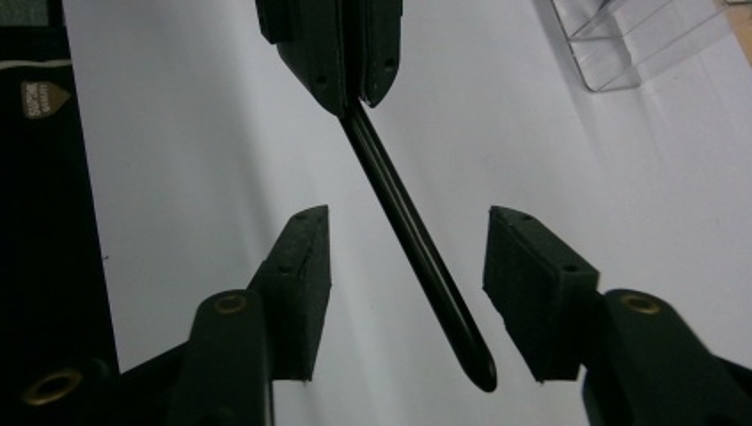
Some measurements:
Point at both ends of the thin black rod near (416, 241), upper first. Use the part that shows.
(347, 105) and (490, 391)
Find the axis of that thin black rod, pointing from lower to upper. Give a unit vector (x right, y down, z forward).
(-0.42, -0.87, 0.24)
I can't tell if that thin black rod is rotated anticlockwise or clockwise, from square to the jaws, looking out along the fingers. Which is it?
anticlockwise
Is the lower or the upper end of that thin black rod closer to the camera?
lower
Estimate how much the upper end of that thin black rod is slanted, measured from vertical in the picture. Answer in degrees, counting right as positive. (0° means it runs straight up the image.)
-27
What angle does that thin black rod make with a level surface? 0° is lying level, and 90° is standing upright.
8 degrees
